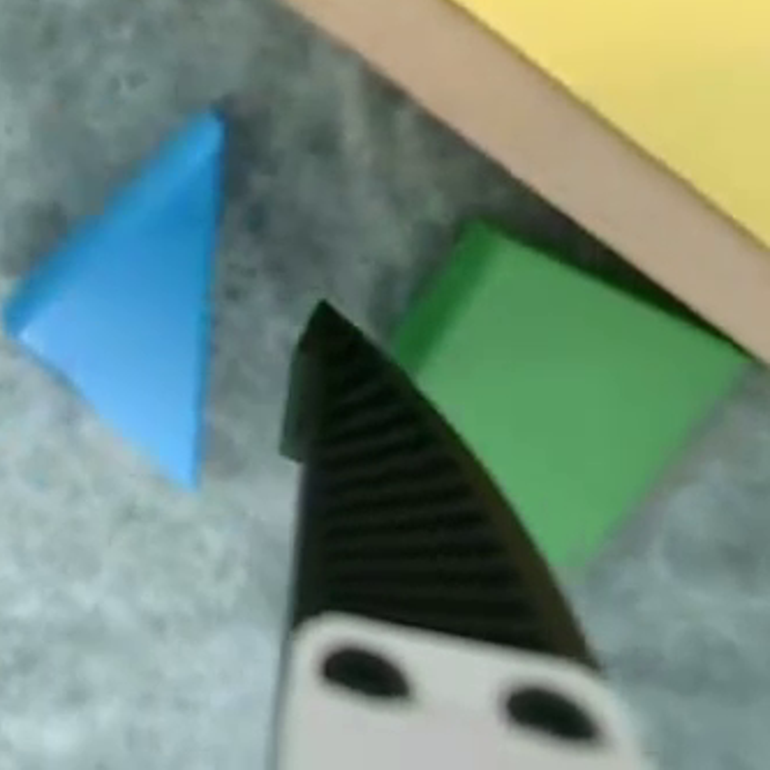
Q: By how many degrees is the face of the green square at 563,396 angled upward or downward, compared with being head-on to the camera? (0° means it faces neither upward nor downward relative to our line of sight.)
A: 33° downward
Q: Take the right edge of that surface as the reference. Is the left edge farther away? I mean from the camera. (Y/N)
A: N
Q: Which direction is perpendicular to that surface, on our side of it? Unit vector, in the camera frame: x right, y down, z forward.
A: [0.25, 0.51, -0.82]
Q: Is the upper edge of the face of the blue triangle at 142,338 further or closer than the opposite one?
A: Closer
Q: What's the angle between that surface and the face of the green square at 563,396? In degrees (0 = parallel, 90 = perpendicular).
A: 5°
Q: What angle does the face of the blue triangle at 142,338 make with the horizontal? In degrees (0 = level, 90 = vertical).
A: 4°
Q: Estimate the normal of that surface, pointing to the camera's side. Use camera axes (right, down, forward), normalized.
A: [0.26, 0.58, -0.77]
